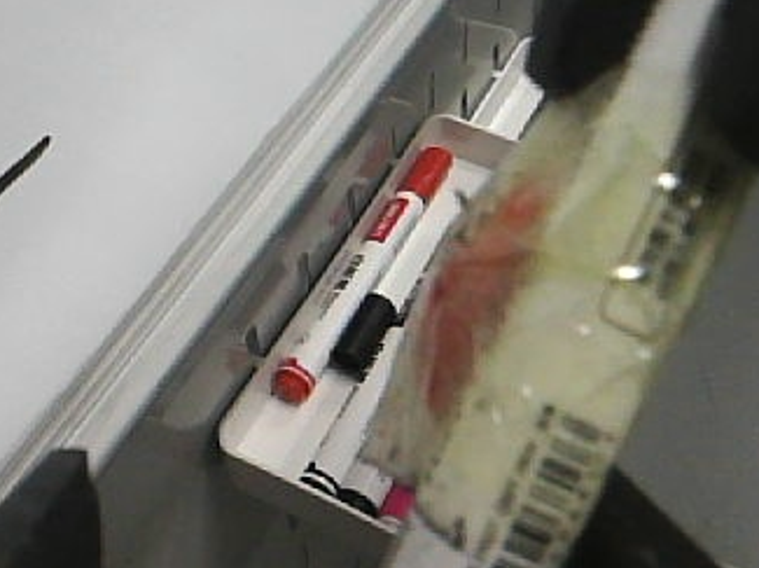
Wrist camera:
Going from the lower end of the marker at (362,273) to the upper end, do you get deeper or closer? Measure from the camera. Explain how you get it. Ends: upper (443,148); lower (281,399)
Axis, lower to upper (right, down, forward): x=0.42, y=-0.67, z=0.60
Result: deeper
